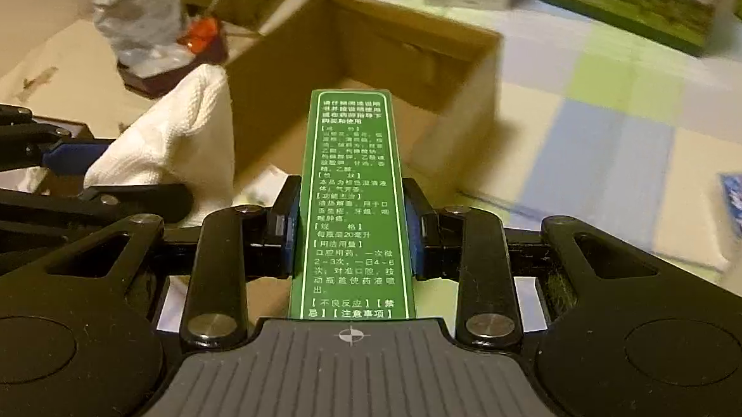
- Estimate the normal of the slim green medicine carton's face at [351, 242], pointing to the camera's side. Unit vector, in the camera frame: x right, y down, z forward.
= x=0.00, y=-0.65, z=-0.76
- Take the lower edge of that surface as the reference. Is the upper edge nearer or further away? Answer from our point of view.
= further away
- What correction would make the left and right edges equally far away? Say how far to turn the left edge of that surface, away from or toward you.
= turn it toward me by 2°
